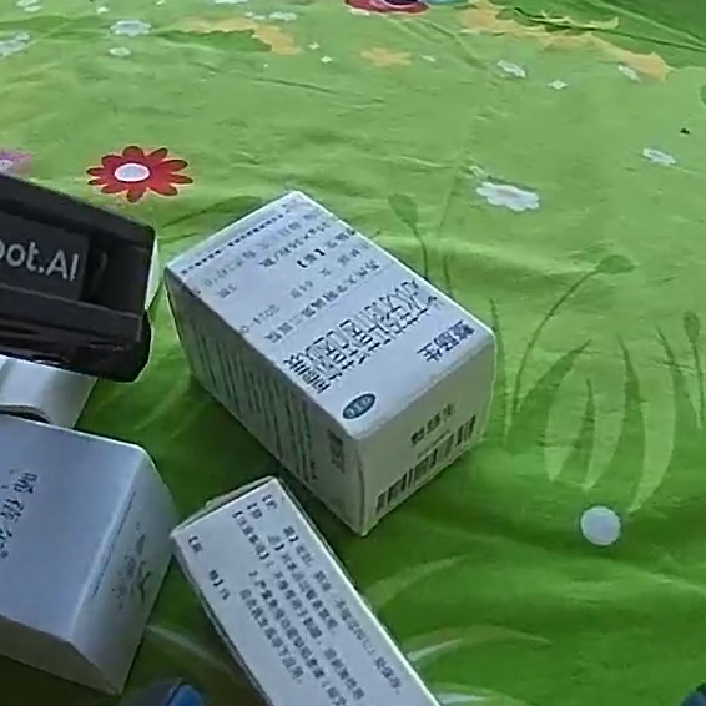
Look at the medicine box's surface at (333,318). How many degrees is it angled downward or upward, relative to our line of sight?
upward by 43°
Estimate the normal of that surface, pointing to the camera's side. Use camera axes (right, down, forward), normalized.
[-0.01, -0.65, -0.76]
